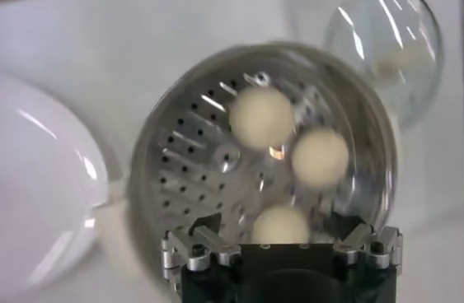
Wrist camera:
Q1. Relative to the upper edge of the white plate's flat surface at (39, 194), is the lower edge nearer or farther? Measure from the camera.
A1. Farther

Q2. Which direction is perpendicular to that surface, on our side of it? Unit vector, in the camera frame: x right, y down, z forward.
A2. (0.17, 0.14, -0.98)

